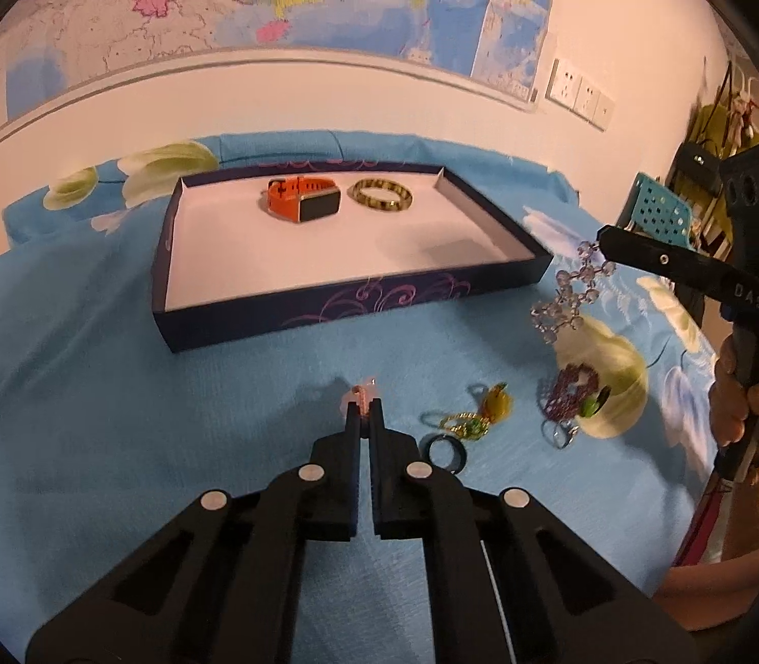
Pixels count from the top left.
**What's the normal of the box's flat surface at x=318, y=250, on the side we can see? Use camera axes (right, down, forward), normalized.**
x=0.21, y=-0.63, z=-0.75

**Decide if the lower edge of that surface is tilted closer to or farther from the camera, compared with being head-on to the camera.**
Closer.

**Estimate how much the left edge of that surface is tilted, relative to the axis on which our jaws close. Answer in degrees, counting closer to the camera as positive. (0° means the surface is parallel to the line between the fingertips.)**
9

